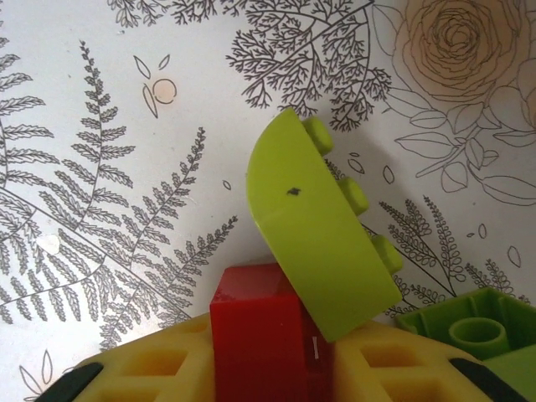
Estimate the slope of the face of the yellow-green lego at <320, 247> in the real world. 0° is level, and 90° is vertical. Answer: 5°
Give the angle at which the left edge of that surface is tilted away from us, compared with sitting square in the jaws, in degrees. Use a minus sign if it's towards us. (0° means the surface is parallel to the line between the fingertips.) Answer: 4
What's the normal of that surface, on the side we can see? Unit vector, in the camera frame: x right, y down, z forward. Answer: x=-0.07, y=0.06, z=-1.00
